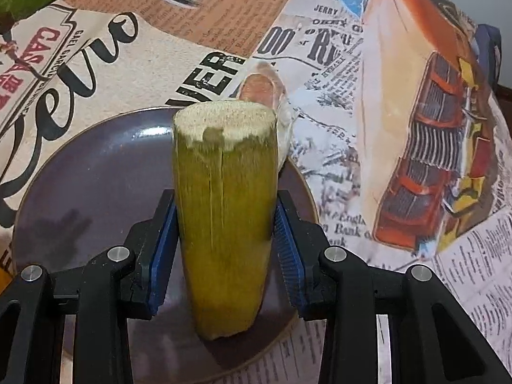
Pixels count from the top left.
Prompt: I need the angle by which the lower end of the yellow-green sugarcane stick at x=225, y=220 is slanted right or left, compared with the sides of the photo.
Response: 0°

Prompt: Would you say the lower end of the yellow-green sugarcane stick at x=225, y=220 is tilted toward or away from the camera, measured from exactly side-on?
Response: Away

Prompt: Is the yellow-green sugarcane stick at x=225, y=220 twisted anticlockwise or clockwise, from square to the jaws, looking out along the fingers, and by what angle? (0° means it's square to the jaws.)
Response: 1° anticlockwise

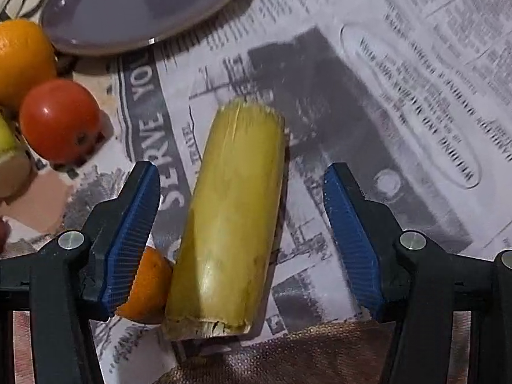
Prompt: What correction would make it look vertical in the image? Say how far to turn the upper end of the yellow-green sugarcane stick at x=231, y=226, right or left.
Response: Turn it 13° left

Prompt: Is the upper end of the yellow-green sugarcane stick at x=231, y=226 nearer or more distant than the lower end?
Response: More distant

